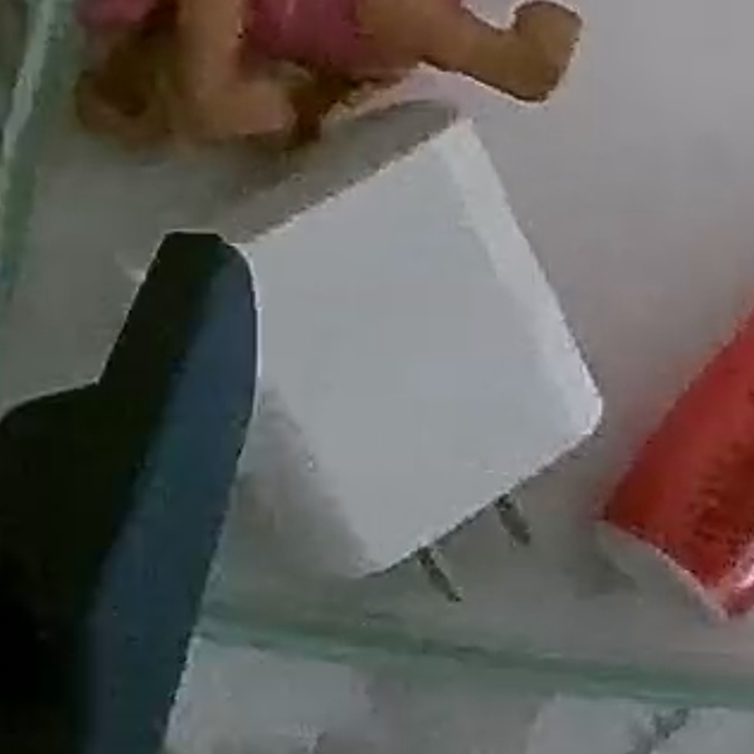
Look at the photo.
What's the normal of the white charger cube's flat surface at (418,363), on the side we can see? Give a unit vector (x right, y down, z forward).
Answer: x=0.24, y=0.20, z=-0.95
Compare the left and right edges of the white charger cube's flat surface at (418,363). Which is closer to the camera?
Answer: The left edge
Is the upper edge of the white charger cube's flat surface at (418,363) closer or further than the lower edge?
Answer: Closer
